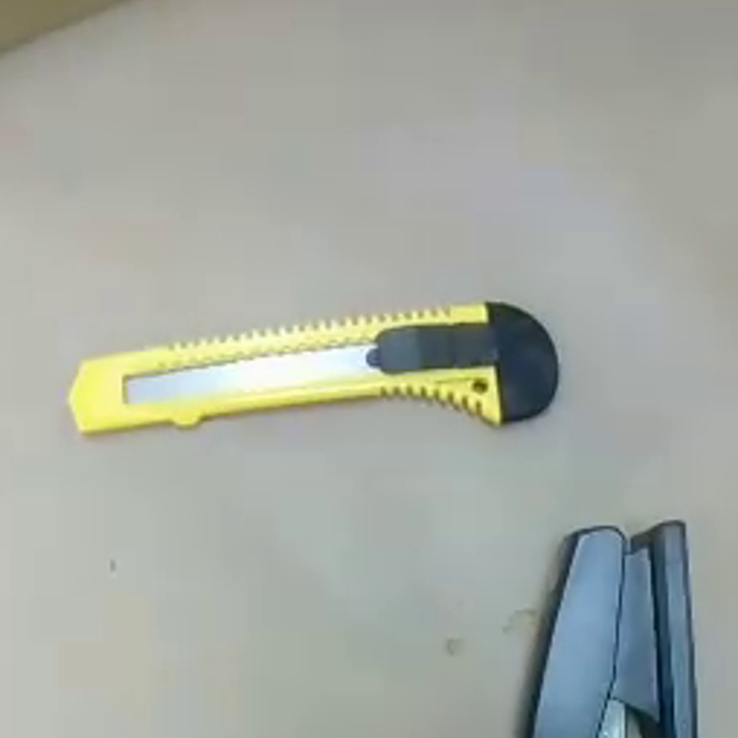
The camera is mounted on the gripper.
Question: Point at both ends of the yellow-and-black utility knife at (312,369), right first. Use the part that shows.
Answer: (556,351) and (70,400)

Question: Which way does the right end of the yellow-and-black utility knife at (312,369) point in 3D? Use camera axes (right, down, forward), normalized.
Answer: [1.00, -0.09, 0.00]

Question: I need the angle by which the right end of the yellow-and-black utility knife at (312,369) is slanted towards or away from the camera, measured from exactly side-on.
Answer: 3° towards

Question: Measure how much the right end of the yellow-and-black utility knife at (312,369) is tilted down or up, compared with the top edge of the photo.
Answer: 6° up

